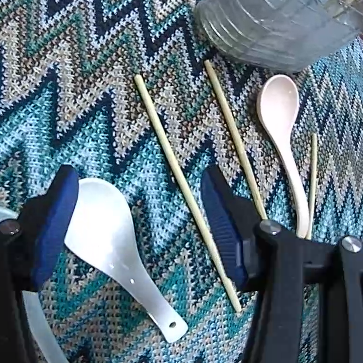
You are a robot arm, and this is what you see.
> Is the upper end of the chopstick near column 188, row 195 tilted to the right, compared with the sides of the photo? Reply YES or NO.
NO
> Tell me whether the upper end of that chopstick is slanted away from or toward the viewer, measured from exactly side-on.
Toward.
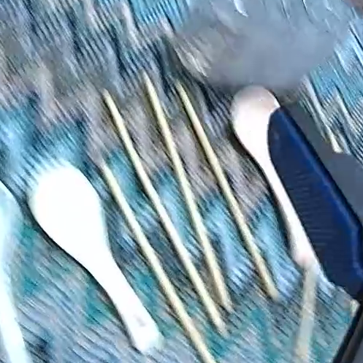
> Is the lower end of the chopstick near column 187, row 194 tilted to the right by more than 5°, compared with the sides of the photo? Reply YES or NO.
YES
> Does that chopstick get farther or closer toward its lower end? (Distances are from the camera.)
Closer.
